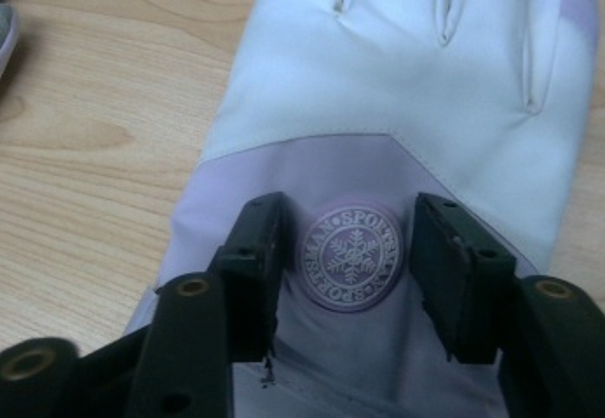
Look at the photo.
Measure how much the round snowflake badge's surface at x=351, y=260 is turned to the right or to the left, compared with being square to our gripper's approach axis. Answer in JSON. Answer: {"direction": "left", "degrees": 4}
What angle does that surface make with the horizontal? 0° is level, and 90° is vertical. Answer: 5 deg
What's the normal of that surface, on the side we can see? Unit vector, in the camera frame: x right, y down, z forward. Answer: (-0.08, -0.19, -0.98)
